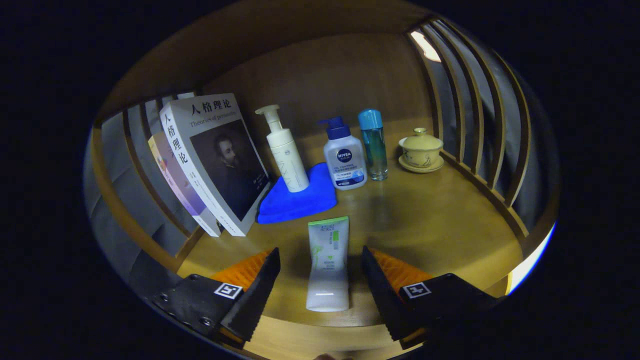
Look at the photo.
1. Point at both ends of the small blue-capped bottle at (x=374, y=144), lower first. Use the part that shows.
(x=378, y=180) and (x=367, y=108)
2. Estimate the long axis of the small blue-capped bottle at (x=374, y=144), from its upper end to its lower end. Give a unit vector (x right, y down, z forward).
[0.27, 0.81, 0.52]
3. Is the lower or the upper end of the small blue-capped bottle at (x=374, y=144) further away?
lower
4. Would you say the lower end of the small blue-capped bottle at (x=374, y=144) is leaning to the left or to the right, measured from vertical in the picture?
right
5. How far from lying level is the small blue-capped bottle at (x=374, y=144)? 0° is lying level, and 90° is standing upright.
88°
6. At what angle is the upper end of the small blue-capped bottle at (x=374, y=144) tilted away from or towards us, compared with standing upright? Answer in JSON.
{"direction": "towards", "degrees": 2}
